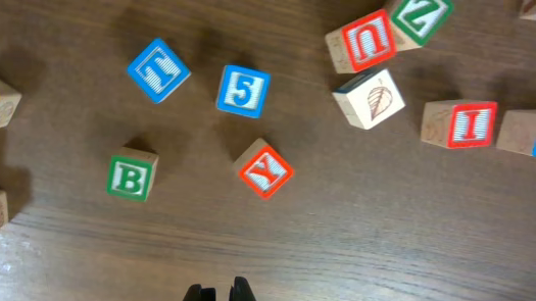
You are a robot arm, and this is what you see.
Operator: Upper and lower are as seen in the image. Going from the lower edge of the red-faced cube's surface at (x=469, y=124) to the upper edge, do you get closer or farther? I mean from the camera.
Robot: Closer.
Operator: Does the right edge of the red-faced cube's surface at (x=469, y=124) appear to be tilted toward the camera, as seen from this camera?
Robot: No.
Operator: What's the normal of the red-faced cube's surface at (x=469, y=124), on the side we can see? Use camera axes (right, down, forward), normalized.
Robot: [0.16, 0.20, -0.97]
